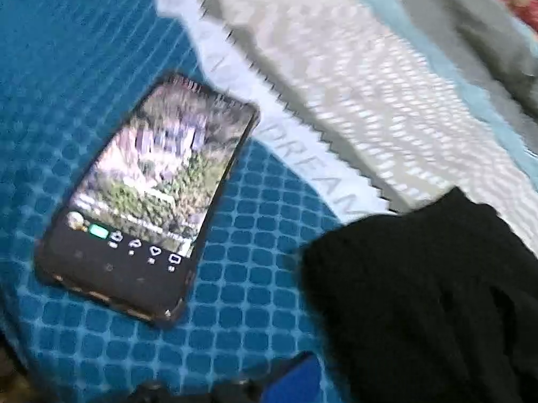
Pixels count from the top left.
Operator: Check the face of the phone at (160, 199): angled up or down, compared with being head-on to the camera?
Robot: Up.
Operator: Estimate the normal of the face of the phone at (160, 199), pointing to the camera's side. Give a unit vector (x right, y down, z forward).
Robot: [0.37, -0.60, -0.71]
